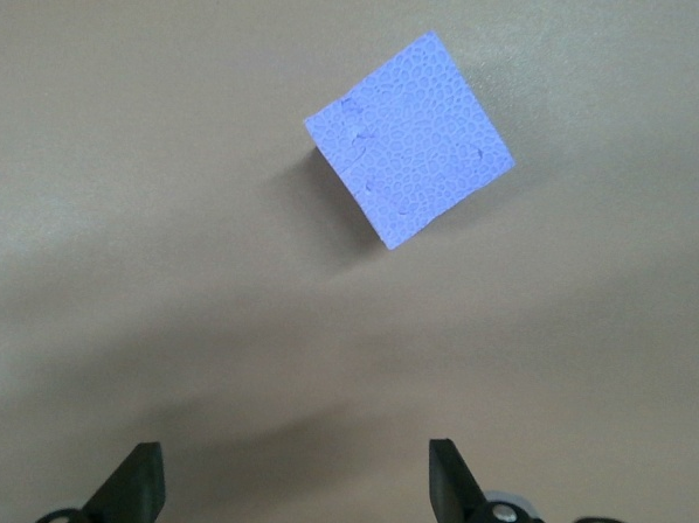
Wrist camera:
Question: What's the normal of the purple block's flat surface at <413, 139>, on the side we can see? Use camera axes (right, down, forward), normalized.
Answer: x=-0.01, y=0.12, z=-0.99

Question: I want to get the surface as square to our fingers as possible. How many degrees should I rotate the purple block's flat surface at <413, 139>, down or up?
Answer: Turn it 3 degrees up.

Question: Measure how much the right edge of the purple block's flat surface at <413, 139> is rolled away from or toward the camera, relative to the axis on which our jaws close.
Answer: 4 degrees toward.

